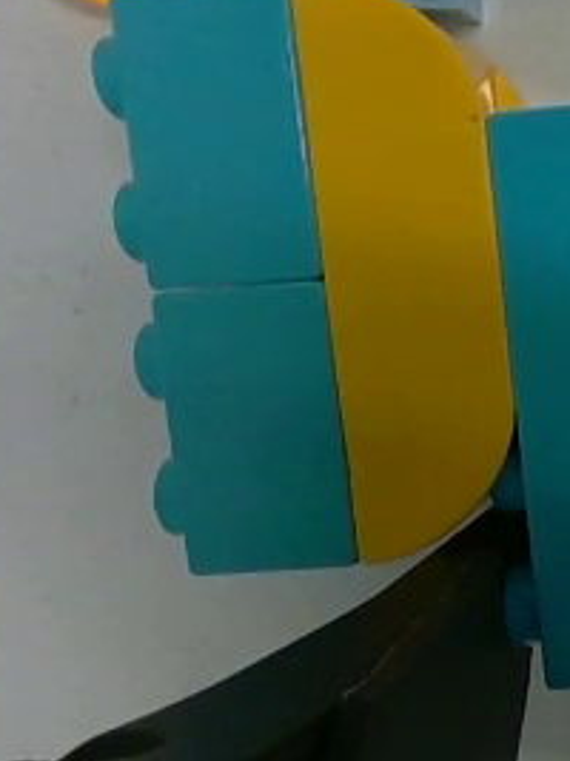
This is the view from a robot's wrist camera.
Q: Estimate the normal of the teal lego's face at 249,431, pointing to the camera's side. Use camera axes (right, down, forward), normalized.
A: [-0.40, 0.13, -0.91]
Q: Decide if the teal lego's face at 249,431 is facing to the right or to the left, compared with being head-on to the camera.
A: left
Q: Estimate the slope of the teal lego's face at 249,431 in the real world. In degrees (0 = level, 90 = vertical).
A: 1 deg
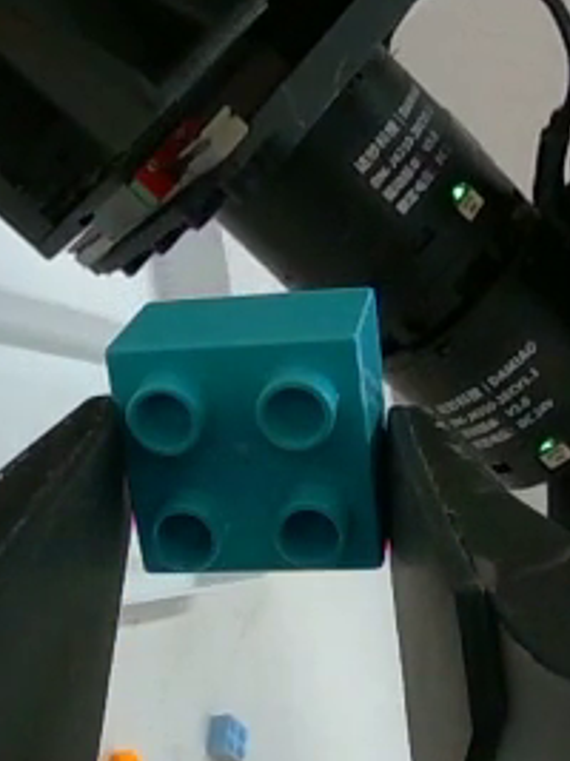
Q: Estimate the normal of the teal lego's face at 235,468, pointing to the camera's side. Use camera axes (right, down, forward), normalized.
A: [-0.10, 0.32, -0.94]
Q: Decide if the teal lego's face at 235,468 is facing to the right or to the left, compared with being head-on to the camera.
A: left
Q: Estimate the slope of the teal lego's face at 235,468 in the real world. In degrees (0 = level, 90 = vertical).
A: 79 deg
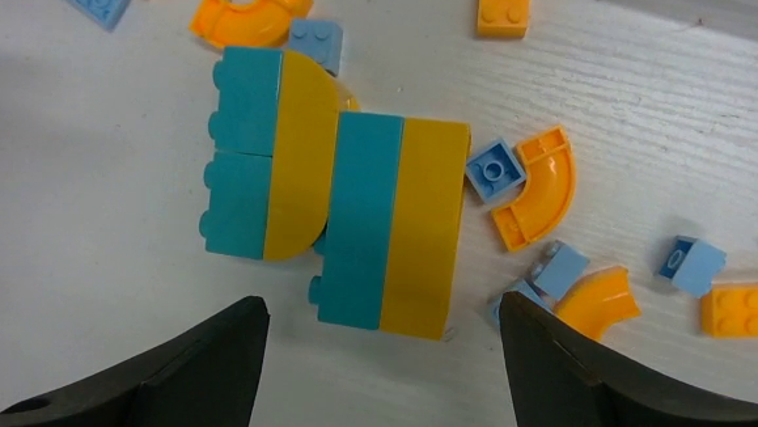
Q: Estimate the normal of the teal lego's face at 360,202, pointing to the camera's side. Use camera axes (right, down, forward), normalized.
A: [-0.19, 0.05, -0.98]
